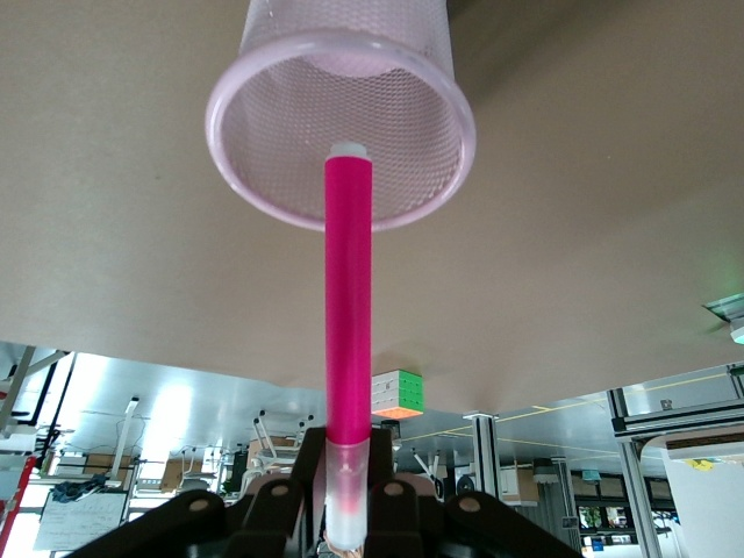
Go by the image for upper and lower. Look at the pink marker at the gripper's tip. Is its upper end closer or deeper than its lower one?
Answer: closer
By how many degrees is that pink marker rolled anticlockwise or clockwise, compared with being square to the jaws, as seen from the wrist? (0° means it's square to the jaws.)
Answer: clockwise by 2 degrees
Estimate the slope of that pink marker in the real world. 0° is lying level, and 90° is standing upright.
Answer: 56 degrees
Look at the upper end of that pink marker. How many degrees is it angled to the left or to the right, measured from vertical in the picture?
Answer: 0 degrees
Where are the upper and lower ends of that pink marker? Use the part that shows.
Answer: 348,142 and 348,557
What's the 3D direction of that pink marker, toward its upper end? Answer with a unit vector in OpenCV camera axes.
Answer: x=0.01, y=-0.99, z=-0.11
